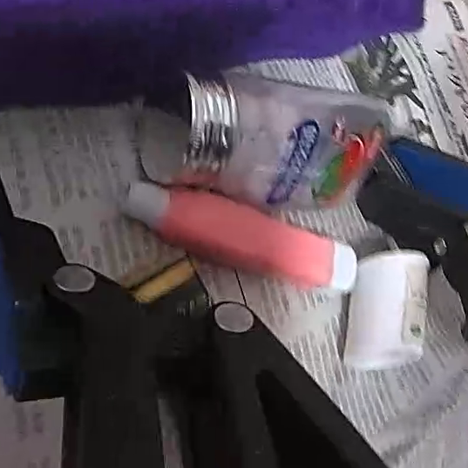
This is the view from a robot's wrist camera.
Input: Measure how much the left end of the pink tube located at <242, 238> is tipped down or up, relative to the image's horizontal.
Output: up by 20 degrees
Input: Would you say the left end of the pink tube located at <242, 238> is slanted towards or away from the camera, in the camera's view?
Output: towards
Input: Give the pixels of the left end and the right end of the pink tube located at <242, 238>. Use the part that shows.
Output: <127, 196> and <356, 277>
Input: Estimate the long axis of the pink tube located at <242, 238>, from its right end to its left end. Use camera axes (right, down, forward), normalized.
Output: x=-0.81, y=-0.31, z=-0.50
